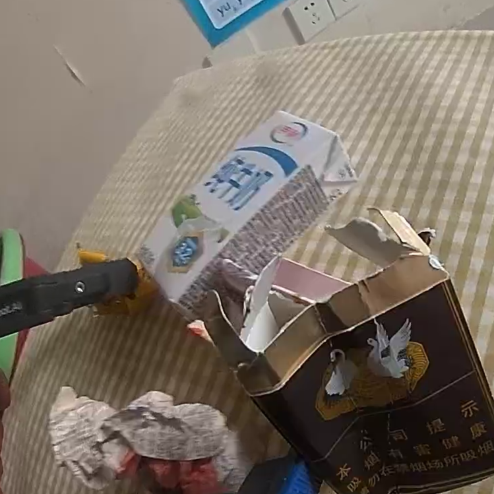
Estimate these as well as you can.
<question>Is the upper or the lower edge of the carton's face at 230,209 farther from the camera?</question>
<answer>upper</answer>
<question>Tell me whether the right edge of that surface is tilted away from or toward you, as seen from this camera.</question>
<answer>toward</answer>
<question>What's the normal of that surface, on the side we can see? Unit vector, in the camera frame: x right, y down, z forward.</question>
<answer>x=-0.48, y=-0.52, z=-0.70</answer>
